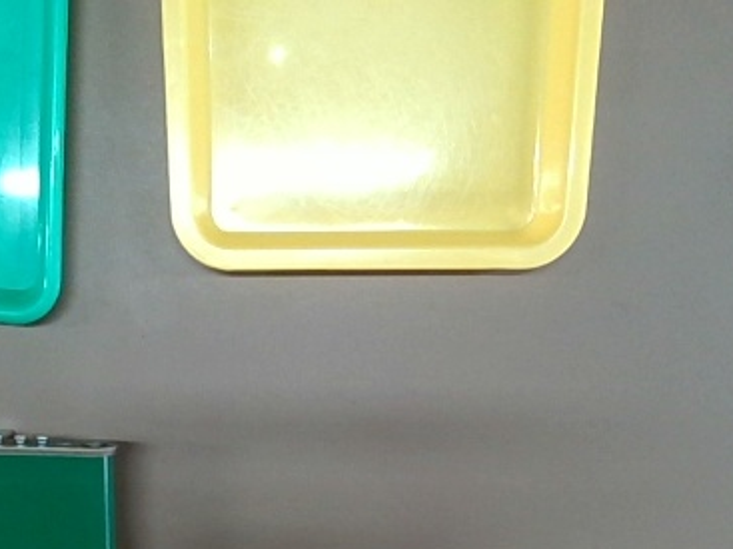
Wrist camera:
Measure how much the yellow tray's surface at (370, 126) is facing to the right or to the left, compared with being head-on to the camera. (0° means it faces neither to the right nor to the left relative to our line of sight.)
7 deg right
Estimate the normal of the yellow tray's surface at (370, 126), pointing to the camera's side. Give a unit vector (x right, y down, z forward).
(0.11, 0.00, -0.99)
